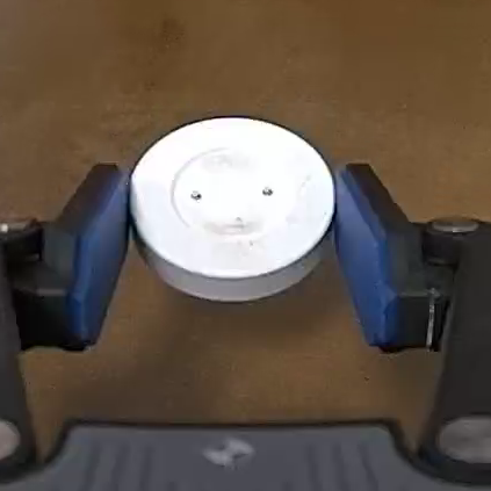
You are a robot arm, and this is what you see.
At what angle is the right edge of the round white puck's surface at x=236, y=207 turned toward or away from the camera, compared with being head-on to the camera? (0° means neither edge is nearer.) 3 degrees toward.
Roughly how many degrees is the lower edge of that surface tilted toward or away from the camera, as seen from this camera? 44 degrees toward.
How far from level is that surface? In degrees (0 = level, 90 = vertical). 5 degrees.
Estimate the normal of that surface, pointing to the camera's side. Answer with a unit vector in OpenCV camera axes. x=-0.03, y=-0.67, z=-0.75
